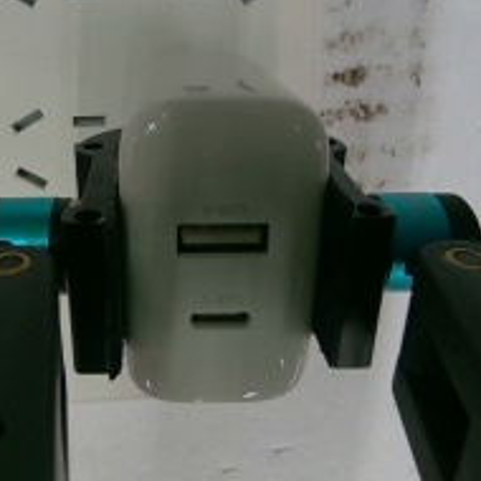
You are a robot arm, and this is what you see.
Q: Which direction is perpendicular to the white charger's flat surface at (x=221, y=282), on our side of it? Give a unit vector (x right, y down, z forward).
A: x=0.19, y=0.38, z=-0.91
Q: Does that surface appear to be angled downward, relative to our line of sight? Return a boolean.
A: true
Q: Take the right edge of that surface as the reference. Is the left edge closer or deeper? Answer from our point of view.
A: closer
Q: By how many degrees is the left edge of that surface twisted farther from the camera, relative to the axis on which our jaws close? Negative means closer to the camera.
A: -2
